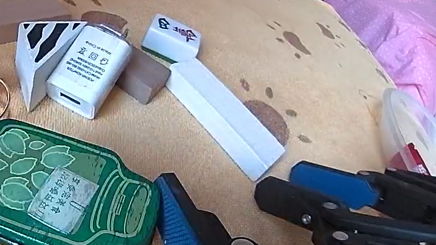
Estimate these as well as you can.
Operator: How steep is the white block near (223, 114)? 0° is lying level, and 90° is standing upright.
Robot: 1 degree
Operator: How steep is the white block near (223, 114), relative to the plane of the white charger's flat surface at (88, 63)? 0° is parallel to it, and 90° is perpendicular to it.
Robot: 8 degrees
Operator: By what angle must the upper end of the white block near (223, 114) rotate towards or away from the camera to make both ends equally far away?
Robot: turn it 11 degrees towards the camera
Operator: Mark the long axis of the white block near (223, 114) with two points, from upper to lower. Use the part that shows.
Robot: (173, 63) and (271, 166)
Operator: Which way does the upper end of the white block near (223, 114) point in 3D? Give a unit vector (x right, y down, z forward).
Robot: [-0.69, -0.71, 0.17]
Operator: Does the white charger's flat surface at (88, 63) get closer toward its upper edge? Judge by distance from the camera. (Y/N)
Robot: N
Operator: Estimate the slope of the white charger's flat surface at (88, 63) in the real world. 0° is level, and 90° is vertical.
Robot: 23 degrees
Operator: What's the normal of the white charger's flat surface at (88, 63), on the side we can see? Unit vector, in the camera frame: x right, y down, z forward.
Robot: [0.37, -0.37, -0.85]
